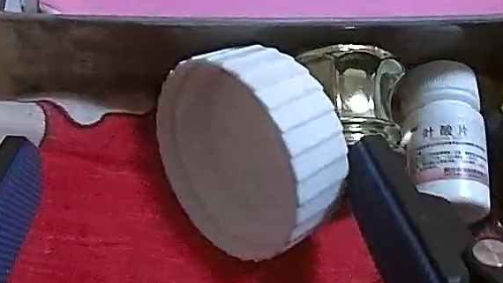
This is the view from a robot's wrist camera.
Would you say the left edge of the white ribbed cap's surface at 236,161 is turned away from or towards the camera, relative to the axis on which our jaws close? away
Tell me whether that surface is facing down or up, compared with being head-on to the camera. down
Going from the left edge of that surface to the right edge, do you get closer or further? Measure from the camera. closer
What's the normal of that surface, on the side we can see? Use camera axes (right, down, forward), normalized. x=-0.64, y=0.30, z=-0.70
